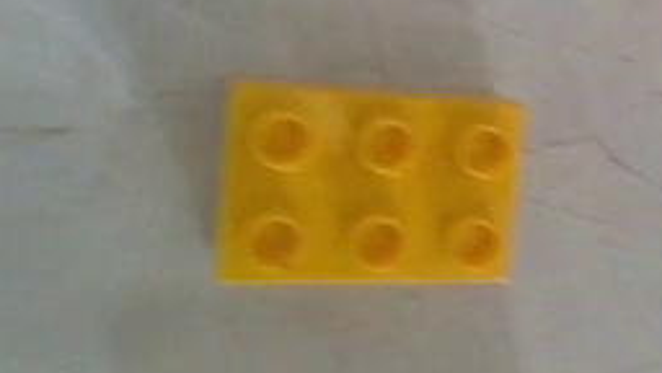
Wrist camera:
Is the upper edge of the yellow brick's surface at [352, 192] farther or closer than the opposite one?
closer

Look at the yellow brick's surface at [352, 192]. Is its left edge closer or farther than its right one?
closer

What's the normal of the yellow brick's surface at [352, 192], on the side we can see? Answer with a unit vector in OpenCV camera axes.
[0.15, 0.15, -0.98]

